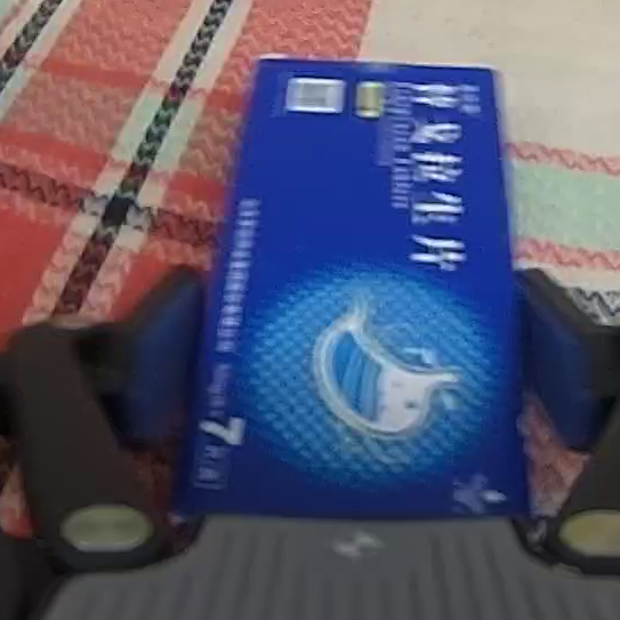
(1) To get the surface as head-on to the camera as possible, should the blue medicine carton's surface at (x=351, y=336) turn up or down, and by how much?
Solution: Turn it 31 degrees down
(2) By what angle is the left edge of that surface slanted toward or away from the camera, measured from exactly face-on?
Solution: 0 degrees
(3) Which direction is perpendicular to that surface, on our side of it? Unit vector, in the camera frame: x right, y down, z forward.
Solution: x=-0.04, y=-0.54, z=-0.84
